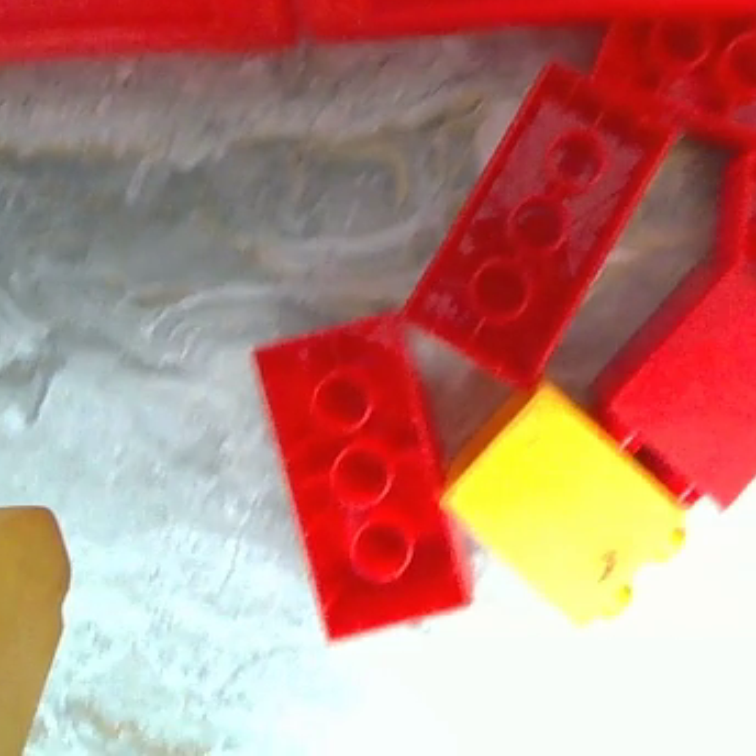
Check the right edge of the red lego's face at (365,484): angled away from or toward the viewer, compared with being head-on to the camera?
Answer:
toward
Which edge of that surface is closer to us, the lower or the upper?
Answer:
upper
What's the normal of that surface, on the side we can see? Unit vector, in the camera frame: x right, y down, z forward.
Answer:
x=-0.13, y=0.14, z=-0.98
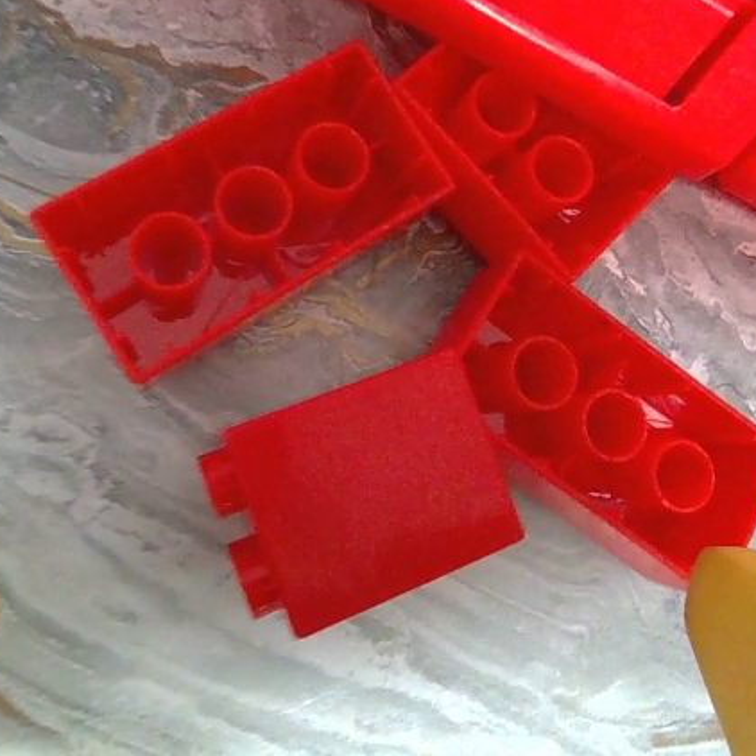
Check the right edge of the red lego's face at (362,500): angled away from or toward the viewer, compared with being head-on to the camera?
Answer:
away
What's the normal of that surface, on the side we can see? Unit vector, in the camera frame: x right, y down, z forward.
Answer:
x=0.25, y=-0.06, z=-0.97
